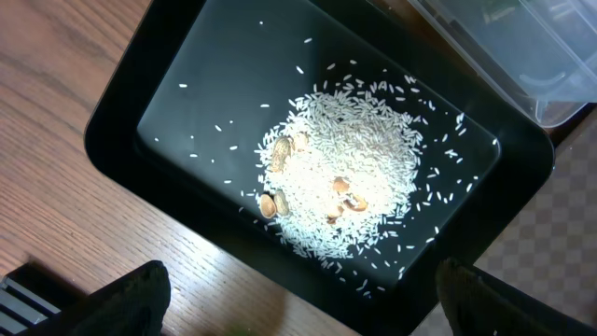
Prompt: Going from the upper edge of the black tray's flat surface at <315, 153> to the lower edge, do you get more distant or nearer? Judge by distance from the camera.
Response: more distant

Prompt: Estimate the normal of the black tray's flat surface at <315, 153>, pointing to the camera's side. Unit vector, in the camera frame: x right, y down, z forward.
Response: (-0.04, 0.20, -0.98)

